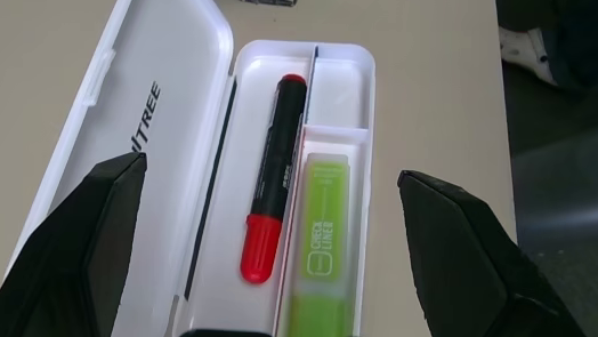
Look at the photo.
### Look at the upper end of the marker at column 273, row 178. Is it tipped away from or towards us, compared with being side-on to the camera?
away from us

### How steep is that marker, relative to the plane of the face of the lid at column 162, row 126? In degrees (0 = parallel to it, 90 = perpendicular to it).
1 degree

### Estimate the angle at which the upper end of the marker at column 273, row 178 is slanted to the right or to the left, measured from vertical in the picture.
11 degrees to the right

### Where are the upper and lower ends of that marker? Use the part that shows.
column 293, row 74 and column 253, row 283

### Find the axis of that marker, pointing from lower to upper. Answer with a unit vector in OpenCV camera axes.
x=0.15, y=-0.89, z=0.43

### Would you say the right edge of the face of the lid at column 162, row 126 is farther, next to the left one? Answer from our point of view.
yes

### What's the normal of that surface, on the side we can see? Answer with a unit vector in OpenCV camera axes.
x=0.92, y=-0.06, z=-0.38

